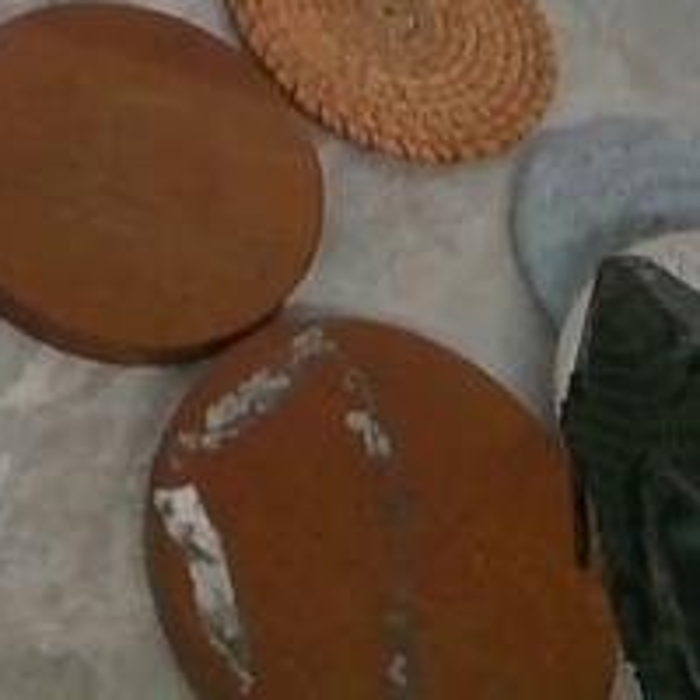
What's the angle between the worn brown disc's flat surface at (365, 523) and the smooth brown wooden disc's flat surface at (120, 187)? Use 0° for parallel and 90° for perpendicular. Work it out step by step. Normal (right, down, forward): [0.34, -0.44, -0.83]
Other normal: [0.34, -0.44, -0.83]
Result: 0 degrees
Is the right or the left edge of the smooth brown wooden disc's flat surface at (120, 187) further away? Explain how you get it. Normal (right, down, forward): [0.34, -0.44, -0.83]
Result: the right edge
